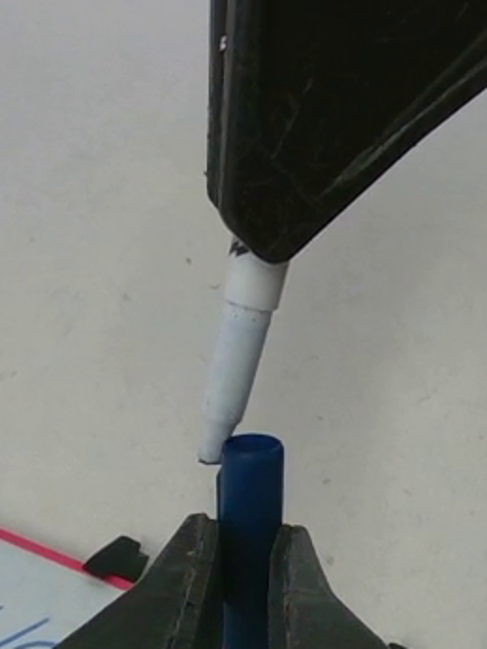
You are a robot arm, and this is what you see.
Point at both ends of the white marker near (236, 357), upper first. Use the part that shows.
(263, 248) and (209, 464)
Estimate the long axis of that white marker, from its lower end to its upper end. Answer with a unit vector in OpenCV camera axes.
(0.22, -0.89, -0.41)
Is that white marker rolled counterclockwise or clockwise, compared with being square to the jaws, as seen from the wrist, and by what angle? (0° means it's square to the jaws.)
15° clockwise
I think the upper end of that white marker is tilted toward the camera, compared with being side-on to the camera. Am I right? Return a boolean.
true
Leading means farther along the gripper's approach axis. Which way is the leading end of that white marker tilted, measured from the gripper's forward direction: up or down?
up
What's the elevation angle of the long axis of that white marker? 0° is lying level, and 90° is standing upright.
48°
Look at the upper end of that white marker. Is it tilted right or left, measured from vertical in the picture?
right
